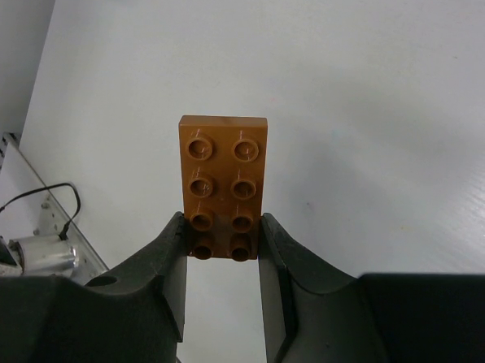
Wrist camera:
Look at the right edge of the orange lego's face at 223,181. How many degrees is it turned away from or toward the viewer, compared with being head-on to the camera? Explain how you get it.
Normal (right, down, forward): (-0.01, 0.51, -0.86)
Result: 4° toward the viewer
